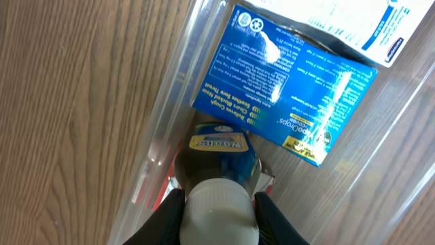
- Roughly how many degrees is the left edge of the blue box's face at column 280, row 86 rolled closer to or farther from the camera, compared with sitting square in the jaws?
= Farther from the camera by 7°.
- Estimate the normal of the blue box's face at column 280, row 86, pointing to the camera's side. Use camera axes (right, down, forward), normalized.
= [-0.13, 0.24, -0.96]
